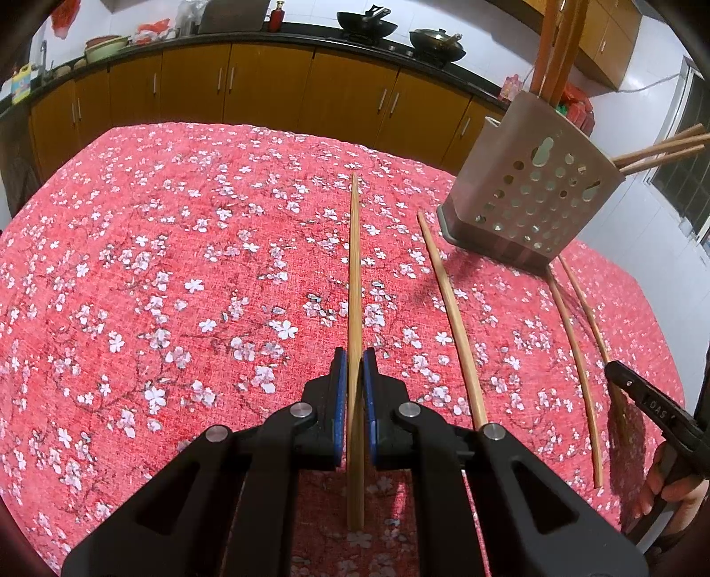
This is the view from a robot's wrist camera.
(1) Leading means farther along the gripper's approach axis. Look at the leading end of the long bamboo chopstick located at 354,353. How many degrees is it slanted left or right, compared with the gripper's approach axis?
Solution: 0 deg
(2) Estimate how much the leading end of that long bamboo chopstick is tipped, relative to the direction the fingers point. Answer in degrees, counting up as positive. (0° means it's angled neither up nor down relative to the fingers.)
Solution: 35
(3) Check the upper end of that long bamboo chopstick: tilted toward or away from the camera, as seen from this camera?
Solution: away
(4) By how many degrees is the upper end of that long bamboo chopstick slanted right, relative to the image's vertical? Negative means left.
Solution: 0
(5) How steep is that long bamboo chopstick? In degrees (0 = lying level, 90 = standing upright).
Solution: 1 deg
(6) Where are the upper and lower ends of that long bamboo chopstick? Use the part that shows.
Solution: 354,172 and 355,531
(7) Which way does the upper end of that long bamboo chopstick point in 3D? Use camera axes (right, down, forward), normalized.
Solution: (0.00, -0.77, 0.64)
